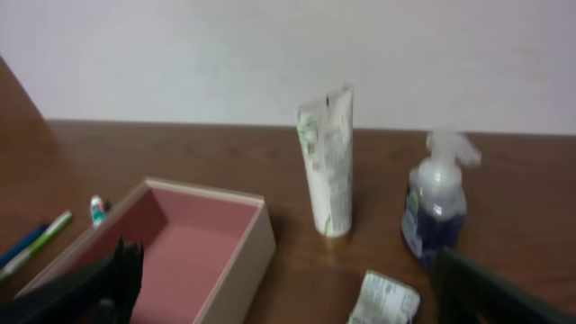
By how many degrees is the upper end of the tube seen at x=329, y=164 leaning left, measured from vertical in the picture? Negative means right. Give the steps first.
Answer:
Ends: upper x=323, y=88; lower x=335, y=242
Result: 4
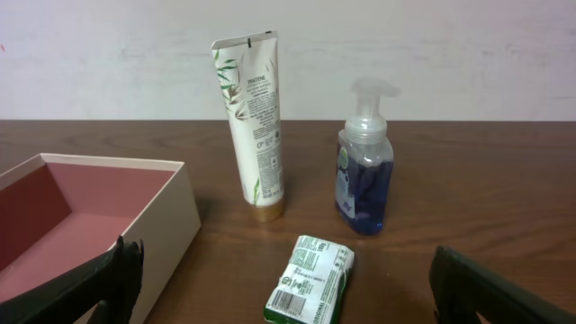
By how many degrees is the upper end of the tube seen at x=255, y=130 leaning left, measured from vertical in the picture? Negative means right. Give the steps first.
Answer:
Ends: upper x=244, y=33; lower x=265, y=221
Result: 6
